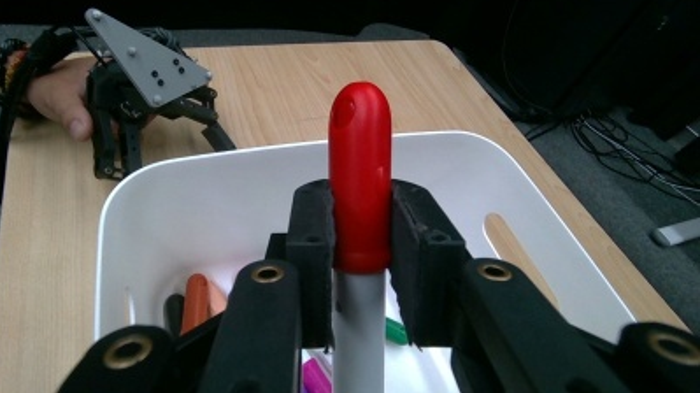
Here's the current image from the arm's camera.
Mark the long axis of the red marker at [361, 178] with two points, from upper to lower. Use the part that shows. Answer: [359, 83] and [363, 272]
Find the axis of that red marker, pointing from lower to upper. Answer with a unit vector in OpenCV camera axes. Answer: x=-0.02, y=-0.99, z=-0.11
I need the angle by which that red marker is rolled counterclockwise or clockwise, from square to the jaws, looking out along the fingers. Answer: counterclockwise by 2 degrees
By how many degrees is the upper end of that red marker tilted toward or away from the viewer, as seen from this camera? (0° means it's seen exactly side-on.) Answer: toward the viewer by 4 degrees
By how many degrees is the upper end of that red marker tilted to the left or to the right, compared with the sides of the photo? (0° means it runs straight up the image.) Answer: to the left by 1 degree
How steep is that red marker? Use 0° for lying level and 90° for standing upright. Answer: 40 degrees
